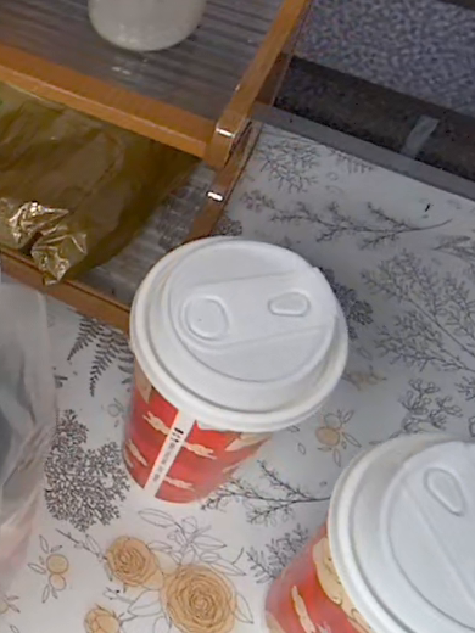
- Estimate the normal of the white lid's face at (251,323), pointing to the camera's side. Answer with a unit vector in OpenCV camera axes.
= x=0.21, y=-0.45, z=-0.87
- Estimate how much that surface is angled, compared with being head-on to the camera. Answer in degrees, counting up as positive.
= 27
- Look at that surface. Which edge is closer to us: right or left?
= Left
